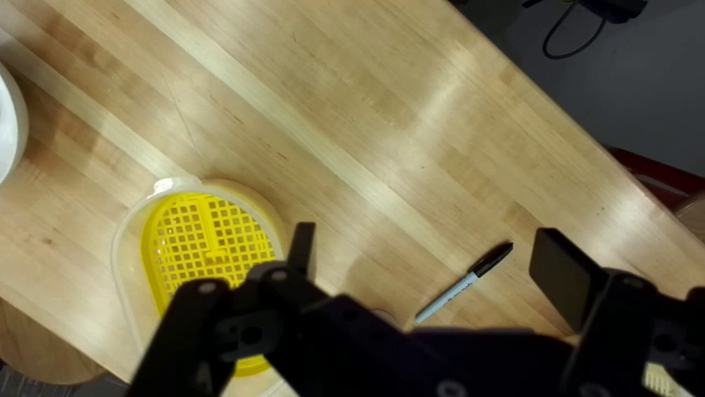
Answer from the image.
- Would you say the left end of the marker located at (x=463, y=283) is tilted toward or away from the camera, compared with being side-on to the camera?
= Away
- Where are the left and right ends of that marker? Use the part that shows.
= (x=416, y=322) and (x=511, y=242)
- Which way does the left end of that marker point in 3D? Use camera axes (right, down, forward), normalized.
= (-0.70, 0.68, 0.20)
